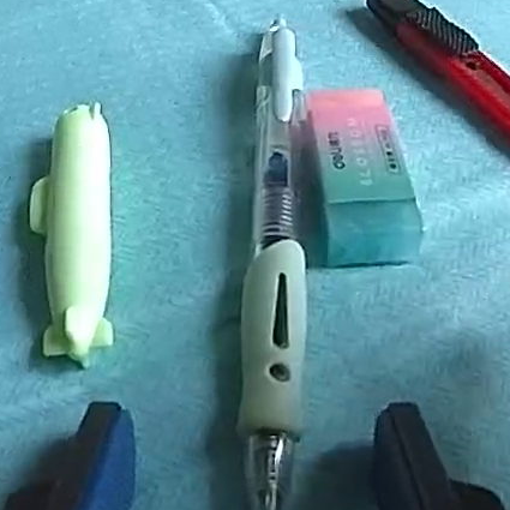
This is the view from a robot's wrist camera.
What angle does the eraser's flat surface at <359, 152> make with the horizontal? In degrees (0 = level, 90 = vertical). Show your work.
Normal (right, down, forward): (0.00, -0.64, -0.77)
Up: (0.01, -0.62, -0.78)
Result: 1°.

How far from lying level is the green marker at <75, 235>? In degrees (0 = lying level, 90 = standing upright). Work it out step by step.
Ends: upper <74, 103>; lower <80, 367>
Axis, lower to upper (right, down, forward): (-0.17, -0.79, 0.59)
Up: (0.01, -0.62, -0.78)
Result: 1°.

